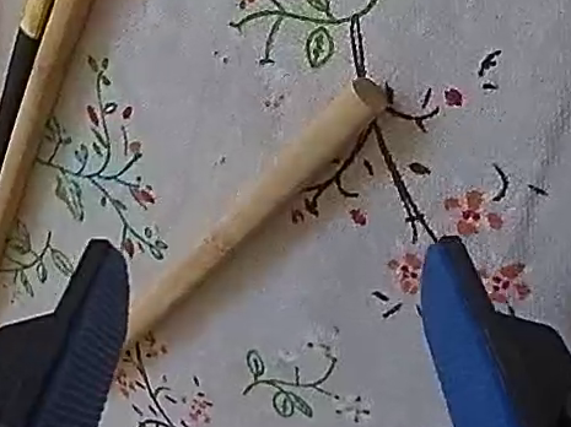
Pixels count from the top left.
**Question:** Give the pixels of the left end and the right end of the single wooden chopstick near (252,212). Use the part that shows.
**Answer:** (122,338) and (380,83)

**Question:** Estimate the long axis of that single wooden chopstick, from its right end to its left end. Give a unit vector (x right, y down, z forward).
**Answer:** [-0.53, 0.50, 0.69]

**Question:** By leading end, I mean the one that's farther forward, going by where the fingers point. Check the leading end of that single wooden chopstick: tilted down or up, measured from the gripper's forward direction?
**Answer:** down

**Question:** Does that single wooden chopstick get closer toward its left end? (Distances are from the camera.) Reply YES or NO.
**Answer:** NO

